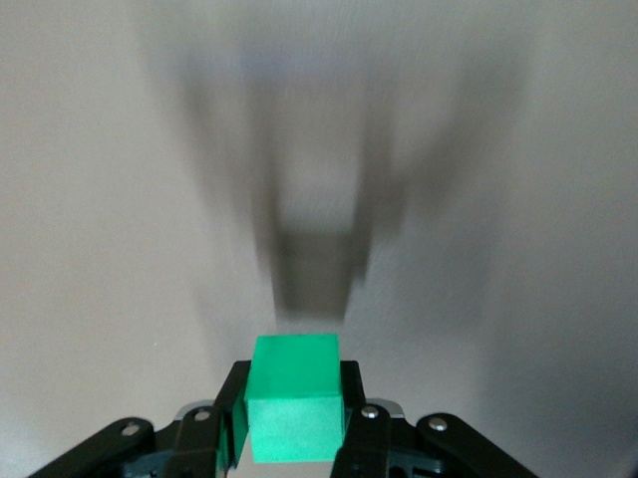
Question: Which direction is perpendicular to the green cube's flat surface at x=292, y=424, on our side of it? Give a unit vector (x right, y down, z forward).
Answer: x=0.00, y=0.36, z=-0.93

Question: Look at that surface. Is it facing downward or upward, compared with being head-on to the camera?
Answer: down

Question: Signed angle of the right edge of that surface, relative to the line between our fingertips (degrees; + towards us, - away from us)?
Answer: 0

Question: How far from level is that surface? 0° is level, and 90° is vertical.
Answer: 7 degrees

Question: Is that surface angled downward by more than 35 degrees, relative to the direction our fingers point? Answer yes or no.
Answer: no

